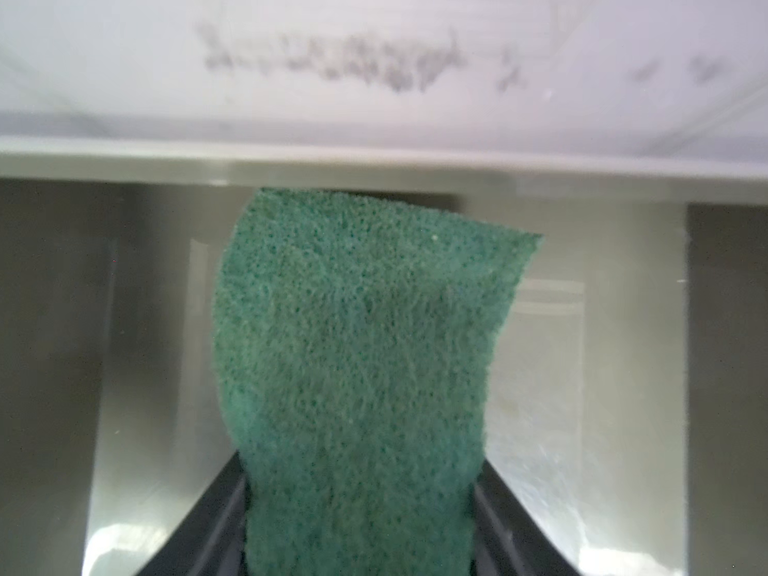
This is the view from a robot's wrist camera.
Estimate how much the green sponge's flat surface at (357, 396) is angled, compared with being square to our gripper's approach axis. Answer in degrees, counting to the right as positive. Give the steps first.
Normal (right, down, forward): [0.03, 0.04, -1.00]
Fingers: [-0.06, -0.52, 0.85]
Result: -3
